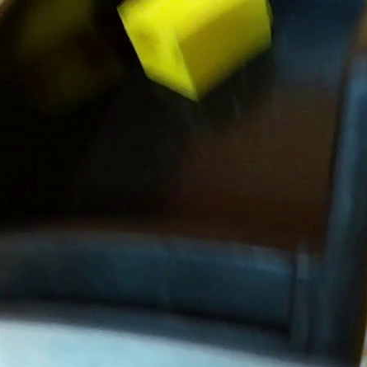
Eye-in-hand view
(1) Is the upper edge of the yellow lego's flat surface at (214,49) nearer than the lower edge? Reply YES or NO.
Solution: YES
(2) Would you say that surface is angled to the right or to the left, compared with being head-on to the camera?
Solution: To the right.
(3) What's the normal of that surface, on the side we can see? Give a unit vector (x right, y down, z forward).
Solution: [0.63, 0.46, -0.62]
